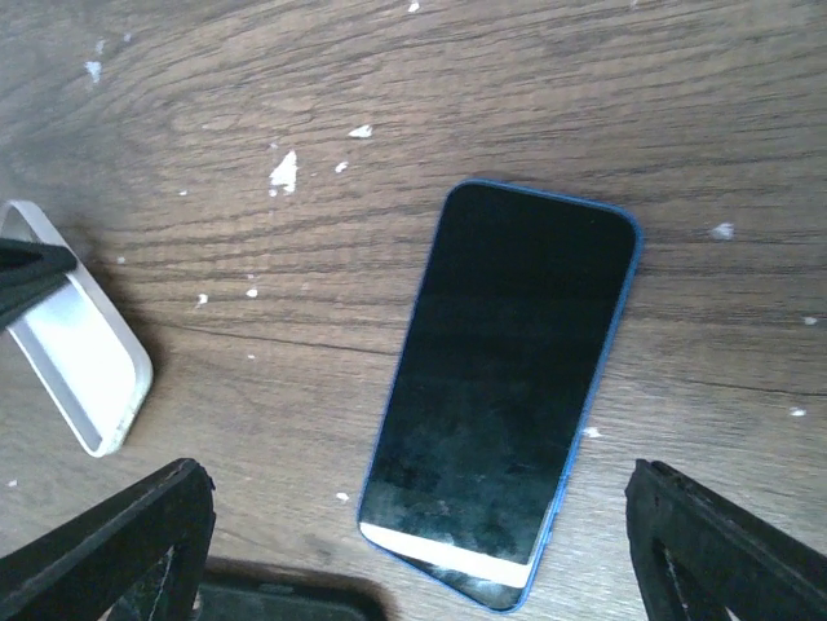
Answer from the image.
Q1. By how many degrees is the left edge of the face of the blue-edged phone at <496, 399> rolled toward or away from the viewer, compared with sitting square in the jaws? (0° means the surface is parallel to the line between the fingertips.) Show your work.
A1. Normal (right, down, forward): [-0.42, -0.02, -0.91]
Line between the fingertips: [1.00, 0.00, -0.01]
Result: 24 deg away from the viewer.

